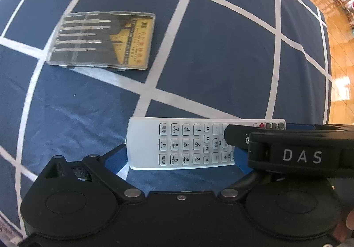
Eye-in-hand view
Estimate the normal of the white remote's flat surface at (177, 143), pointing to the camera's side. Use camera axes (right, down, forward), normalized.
(0.13, 0.04, -0.99)

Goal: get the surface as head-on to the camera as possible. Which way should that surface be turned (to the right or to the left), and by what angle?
turn it 8° left

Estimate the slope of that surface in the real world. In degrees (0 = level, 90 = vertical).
2°

